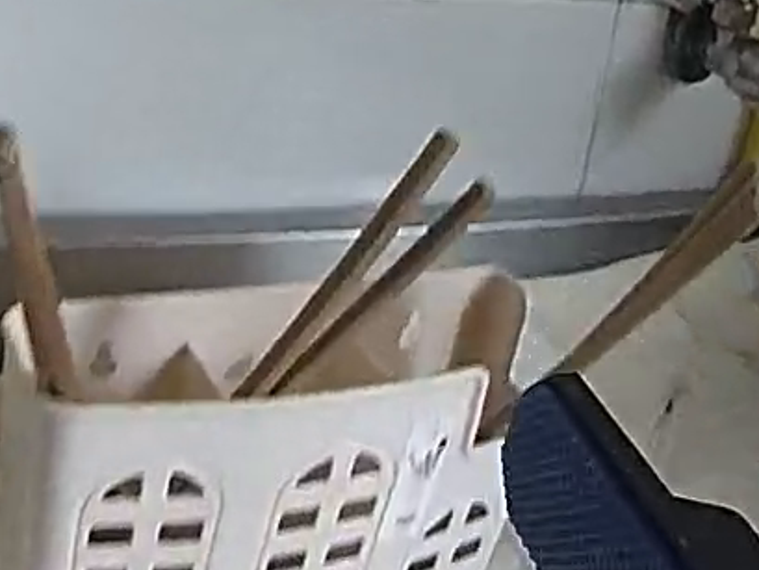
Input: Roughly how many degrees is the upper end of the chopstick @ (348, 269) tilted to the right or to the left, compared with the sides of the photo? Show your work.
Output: Ends: upper (451, 134); lower (241, 400)
Result: 38° right
